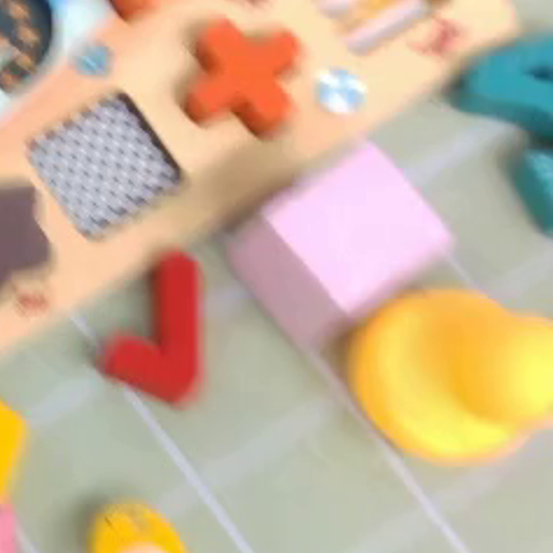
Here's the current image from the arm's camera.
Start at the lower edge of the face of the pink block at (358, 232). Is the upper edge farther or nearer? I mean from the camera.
farther
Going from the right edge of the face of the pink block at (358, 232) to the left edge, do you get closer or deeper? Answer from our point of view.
closer
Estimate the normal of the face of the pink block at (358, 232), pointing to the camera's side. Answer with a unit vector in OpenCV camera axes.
[0.21, -0.30, -0.93]
